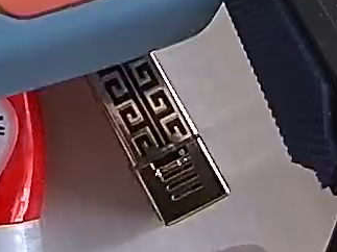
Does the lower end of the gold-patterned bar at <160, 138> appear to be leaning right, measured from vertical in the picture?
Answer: yes
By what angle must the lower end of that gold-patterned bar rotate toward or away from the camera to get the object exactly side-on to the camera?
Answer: turn it 1 deg away from the camera
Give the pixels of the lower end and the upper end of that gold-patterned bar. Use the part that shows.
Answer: <197, 212> and <123, 62>
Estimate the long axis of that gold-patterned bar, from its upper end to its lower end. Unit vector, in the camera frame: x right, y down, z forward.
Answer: (0.44, 0.90, -0.04)
